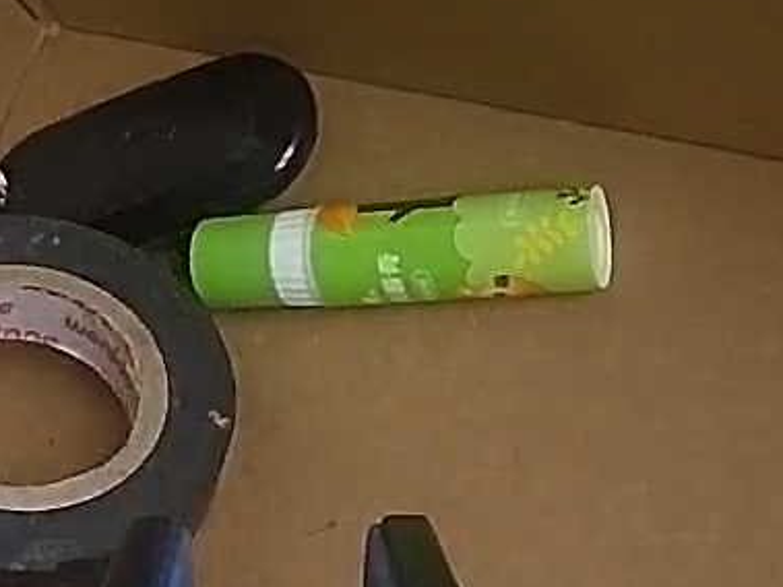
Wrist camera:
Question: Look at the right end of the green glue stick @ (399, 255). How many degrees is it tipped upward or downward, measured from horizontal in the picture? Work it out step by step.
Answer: Ends: right (613, 236); left (185, 273)
Result: upward by 5°

